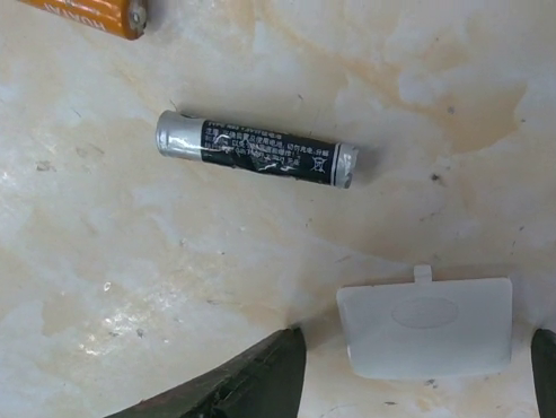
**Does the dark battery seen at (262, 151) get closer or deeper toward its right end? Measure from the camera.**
closer

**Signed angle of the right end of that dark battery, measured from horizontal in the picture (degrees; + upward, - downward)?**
-11

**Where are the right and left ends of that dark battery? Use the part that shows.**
(355, 169) and (156, 132)

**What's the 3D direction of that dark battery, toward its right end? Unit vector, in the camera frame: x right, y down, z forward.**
(0.97, 0.16, -0.20)

